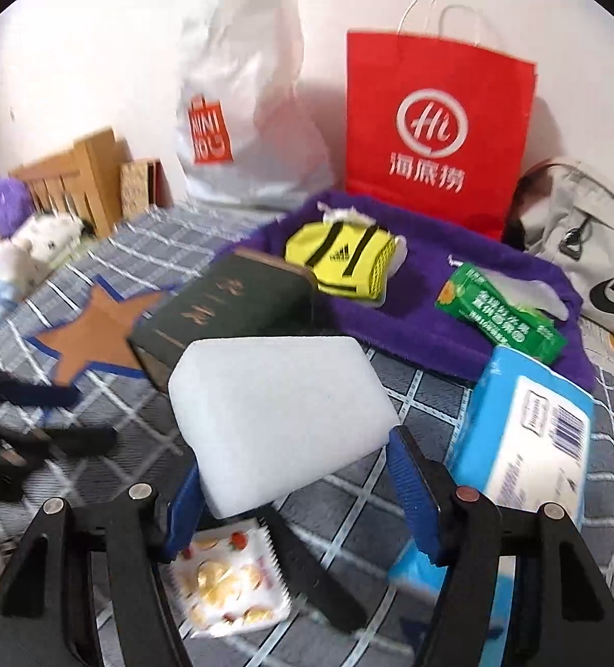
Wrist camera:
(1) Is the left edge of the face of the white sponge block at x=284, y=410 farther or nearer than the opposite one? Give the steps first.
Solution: Normal (right, down, forward): x=0.36, y=-0.57, z=-0.74
Result: Nearer.
